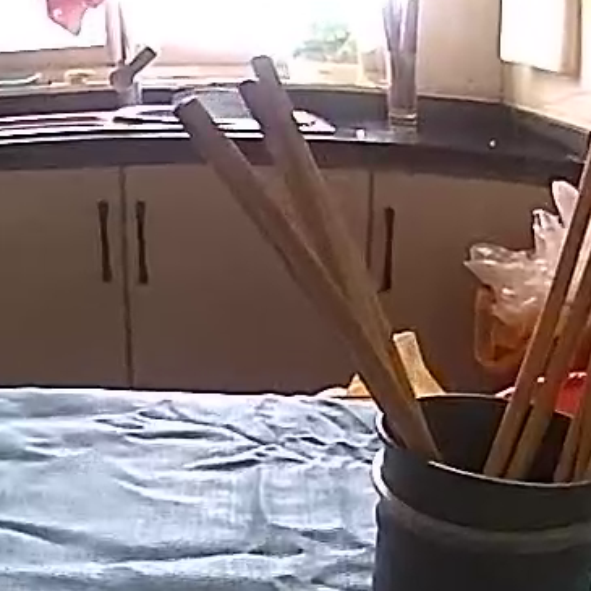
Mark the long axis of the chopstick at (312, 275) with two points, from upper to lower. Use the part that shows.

(178, 101) and (435, 457)

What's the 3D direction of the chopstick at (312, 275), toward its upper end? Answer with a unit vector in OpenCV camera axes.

x=-0.55, y=-0.78, z=-0.30

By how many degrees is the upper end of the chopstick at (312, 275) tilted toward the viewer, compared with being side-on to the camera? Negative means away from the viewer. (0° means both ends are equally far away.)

18

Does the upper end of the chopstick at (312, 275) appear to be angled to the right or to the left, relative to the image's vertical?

Left

